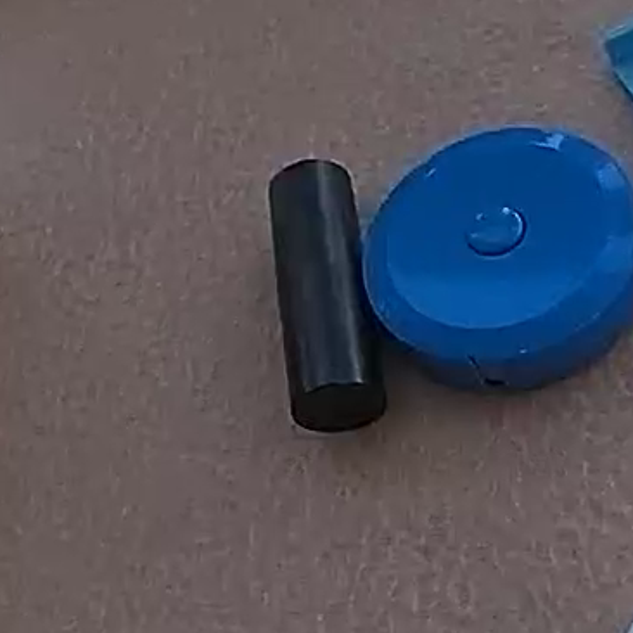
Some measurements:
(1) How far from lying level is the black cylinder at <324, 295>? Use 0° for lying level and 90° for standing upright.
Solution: 1°.
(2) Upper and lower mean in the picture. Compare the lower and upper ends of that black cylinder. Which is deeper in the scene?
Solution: The upper end.
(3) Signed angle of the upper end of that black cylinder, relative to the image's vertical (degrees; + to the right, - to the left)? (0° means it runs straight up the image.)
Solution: -6
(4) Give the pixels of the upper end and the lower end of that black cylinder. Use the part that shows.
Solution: <309, 157> and <340, 433>
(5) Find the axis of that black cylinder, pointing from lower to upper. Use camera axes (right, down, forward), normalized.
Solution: [-0.09, -0.83, 0.56]
